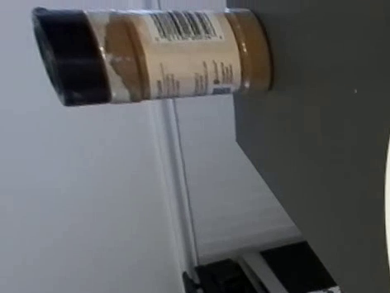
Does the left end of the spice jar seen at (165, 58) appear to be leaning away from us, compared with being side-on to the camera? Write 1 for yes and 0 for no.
0
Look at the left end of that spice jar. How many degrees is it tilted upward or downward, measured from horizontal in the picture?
3 degrees downward
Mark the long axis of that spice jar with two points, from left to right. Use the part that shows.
(43, 65) and (271, 52)
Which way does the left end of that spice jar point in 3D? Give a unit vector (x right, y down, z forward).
(-0.96, 0.21, -0.17)
